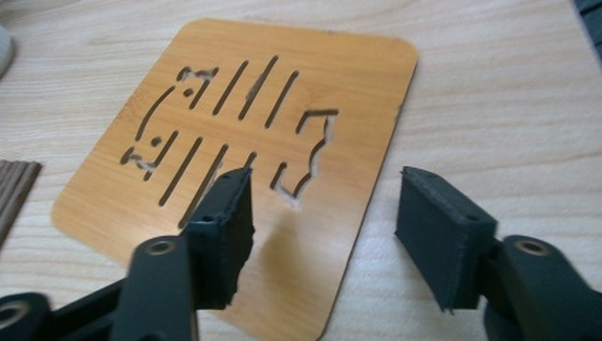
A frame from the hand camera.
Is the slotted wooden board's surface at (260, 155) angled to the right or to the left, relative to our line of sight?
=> left
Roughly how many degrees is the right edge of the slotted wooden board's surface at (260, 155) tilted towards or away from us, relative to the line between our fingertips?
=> 13 degrees towards
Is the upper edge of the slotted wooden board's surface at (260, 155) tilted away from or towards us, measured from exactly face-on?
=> away
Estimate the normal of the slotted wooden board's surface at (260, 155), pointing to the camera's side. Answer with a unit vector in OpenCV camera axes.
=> x=-0.22, y=-0.45, z=-0.87
